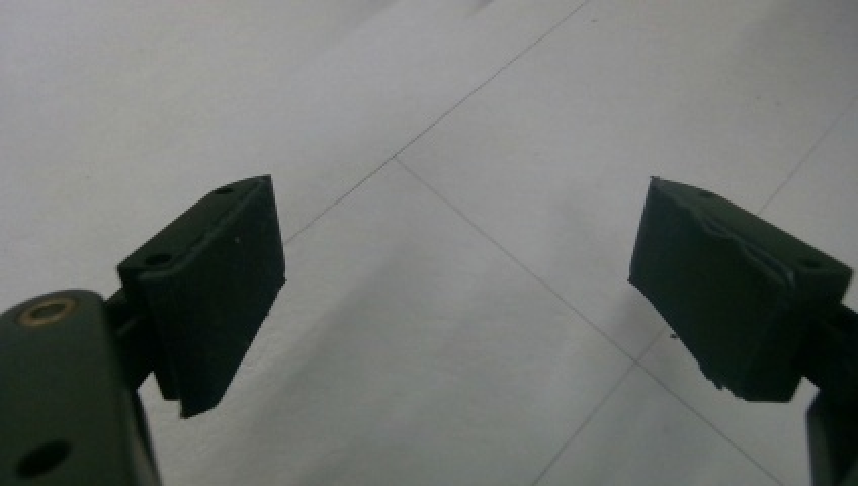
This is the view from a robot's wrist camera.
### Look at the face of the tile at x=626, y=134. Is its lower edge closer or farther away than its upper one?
closer

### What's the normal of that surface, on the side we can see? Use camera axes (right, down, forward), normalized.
(-0.09, -0.42, -0.90)

